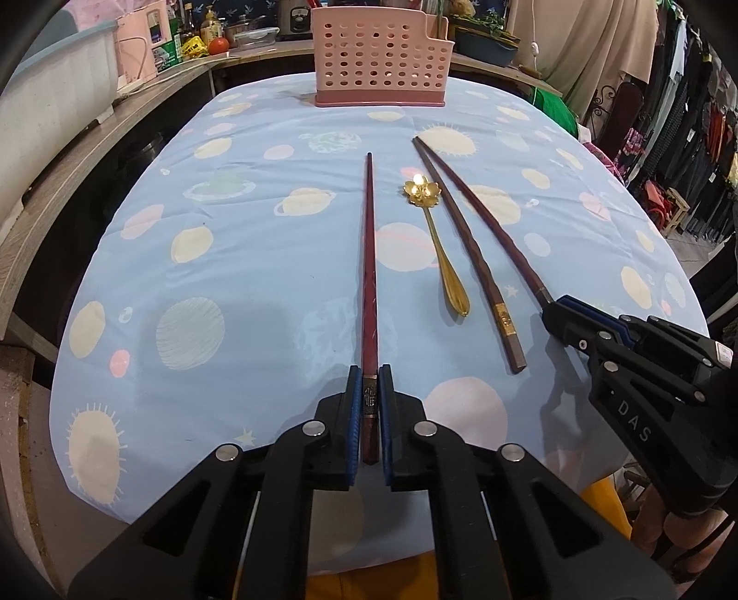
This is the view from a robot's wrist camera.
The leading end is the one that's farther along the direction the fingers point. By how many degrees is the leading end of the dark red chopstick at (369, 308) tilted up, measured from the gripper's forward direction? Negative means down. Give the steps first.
Ends: upper (368, 153); lower (370, 464)
Axis, lower to upper (right, down, forward): (0.00, -0.84, 0.55)
Fingers: (-0.01, -0.27, 0.96)
Result: 41
